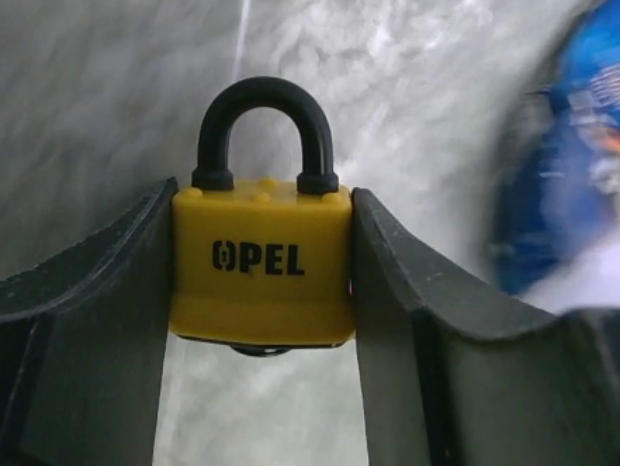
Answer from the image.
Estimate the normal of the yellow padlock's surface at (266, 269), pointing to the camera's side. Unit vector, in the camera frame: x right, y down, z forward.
[0.06, 0.19, -0.98]

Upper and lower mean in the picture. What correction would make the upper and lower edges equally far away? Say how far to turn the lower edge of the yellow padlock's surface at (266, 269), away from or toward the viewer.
turn it toward the viewer by 14 degrees

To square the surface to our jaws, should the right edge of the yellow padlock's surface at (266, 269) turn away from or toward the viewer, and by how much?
turn it toward the viewer by 2 degrees

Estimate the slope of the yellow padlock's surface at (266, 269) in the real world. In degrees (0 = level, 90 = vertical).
49 degrees

